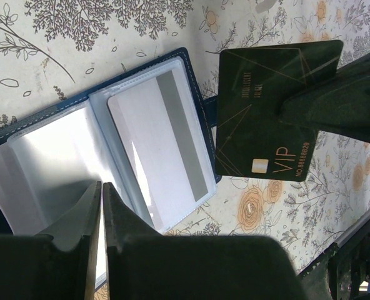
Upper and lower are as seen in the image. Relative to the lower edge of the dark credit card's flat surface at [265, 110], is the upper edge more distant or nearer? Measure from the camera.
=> Nearer
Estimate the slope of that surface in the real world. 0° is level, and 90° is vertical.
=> 58°
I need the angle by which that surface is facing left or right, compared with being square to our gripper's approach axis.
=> 21° left
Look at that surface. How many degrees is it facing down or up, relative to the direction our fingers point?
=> 17° up
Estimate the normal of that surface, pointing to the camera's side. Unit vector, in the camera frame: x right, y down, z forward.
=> [-0.12, 0.50, -0.86]
